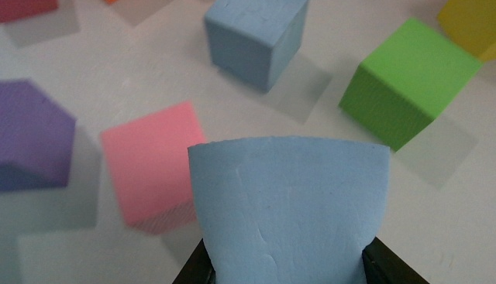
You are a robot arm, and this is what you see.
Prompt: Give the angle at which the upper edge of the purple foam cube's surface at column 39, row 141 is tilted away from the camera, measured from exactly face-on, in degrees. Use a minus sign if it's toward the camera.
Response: 7

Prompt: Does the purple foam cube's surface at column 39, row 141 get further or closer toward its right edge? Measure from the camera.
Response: Further

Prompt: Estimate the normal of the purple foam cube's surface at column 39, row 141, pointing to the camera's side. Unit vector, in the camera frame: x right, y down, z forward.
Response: x=1.00, y=-0.06, z=0.04

